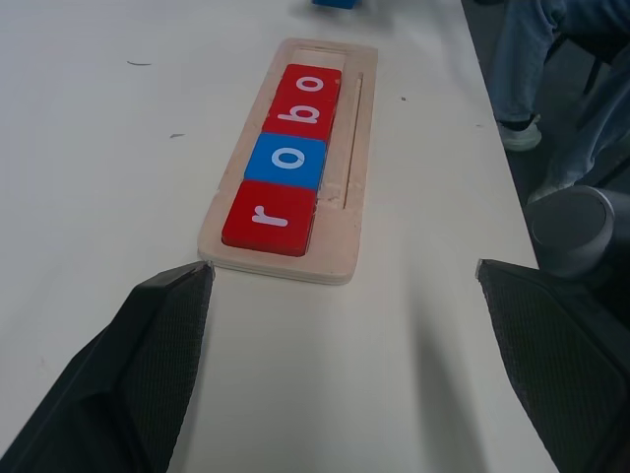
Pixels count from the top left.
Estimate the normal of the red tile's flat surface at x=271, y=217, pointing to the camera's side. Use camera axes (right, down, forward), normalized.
[0.05, -0.58, -0.81]
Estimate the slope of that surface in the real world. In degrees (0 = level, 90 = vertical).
1 deg.
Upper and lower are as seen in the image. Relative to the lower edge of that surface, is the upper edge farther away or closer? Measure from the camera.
Farther away.
